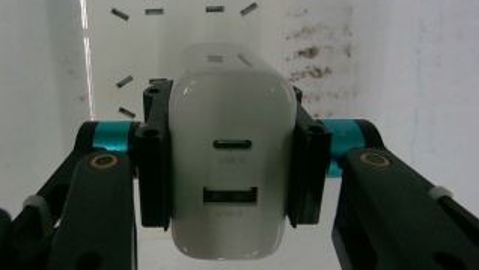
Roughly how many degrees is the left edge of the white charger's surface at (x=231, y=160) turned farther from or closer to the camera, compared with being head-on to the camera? 7 degrees closer.
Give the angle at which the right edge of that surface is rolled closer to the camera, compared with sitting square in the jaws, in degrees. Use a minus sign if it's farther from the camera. 1
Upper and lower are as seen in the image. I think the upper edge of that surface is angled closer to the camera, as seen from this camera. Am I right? Yep.
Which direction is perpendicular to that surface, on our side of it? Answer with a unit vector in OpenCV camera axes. (0.14, 0.37, -0.92)
